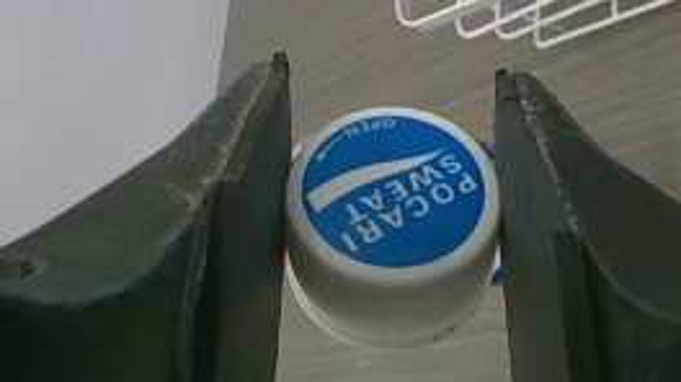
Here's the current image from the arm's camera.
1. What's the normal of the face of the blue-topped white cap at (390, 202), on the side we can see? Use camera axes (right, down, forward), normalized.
(0.04, -0.58, -0.81)
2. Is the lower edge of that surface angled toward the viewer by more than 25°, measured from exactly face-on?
yes
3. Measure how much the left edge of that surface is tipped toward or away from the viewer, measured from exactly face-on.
toward by 6°
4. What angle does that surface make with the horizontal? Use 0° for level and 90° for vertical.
59°
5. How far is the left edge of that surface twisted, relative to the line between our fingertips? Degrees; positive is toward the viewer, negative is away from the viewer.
5
